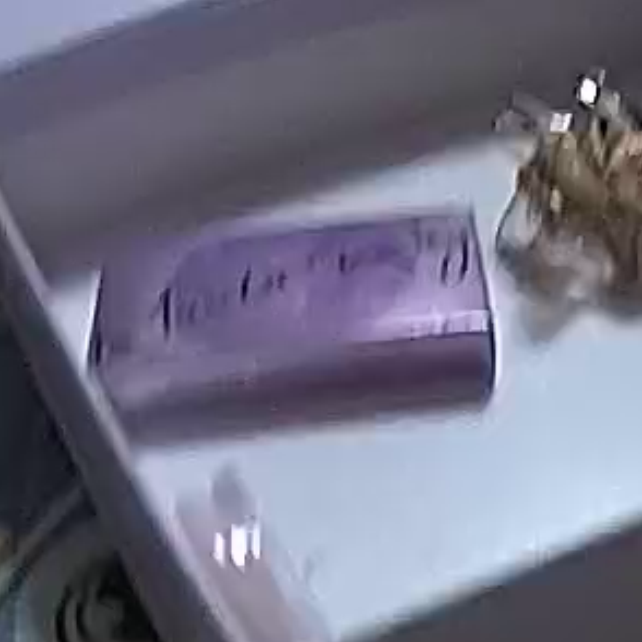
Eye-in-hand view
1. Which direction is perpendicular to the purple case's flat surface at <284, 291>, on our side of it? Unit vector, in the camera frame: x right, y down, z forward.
x=-0.12, y=-0.76, z=-0.64
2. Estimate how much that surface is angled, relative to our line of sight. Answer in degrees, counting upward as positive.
52
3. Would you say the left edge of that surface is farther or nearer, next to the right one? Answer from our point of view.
farther
